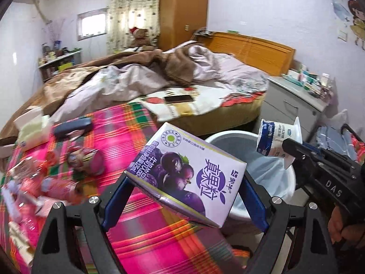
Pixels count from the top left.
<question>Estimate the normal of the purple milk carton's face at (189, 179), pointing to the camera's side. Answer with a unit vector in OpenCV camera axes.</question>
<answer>(0.10, -0.55, -0.83)</answer>
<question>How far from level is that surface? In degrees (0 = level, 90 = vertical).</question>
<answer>15°.</answer>
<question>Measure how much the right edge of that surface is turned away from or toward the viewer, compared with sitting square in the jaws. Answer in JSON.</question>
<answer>{"direction": "away", "degrees": 5}</answer>
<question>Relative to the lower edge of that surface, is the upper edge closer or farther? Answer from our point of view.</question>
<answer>Farther.</answer>
